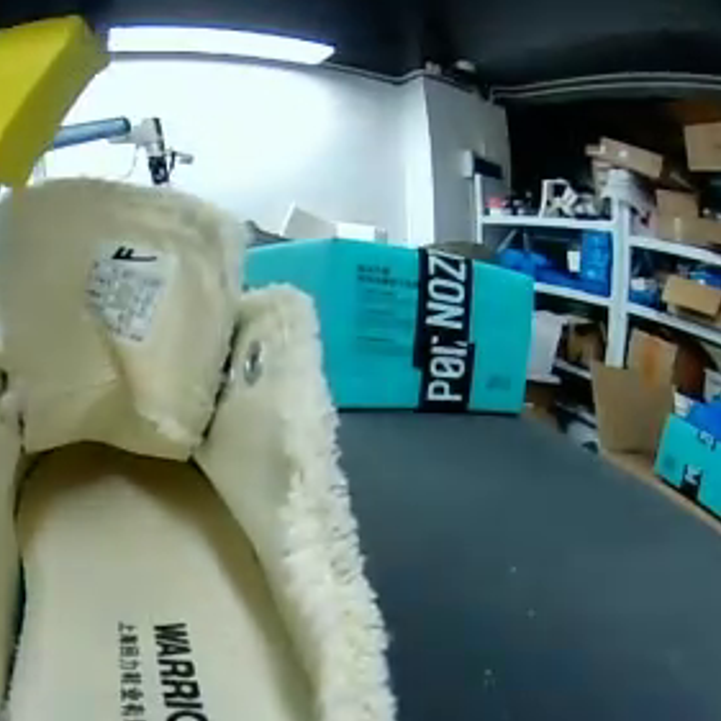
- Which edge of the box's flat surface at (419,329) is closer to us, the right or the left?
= the left edge
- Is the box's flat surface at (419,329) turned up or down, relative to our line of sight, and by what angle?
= 8 deg down
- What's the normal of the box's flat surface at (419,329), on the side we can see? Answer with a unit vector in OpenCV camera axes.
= (0.47, 0.16, -0.87)
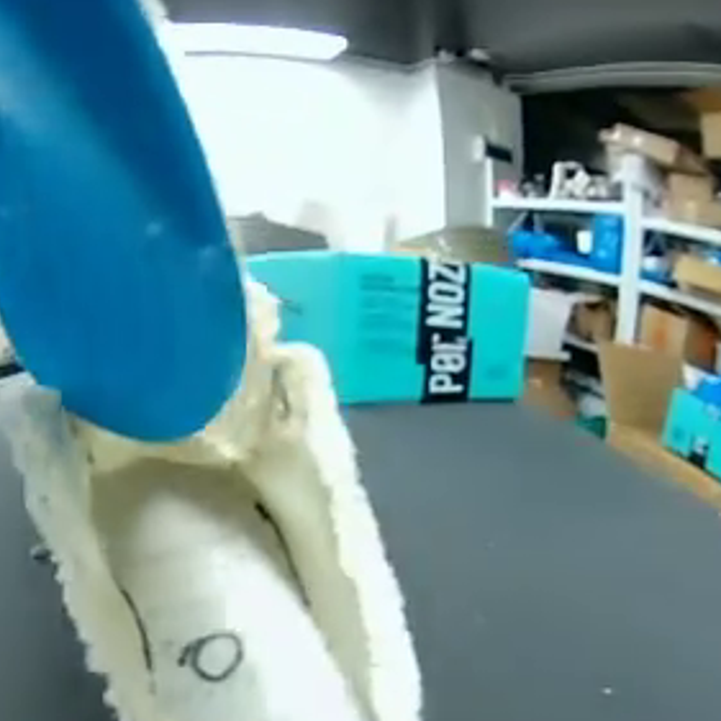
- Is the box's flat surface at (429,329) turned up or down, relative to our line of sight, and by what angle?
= 10 deg down
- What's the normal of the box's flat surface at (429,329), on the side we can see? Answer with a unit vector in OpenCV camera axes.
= (0.46, 0.18, -0.87)
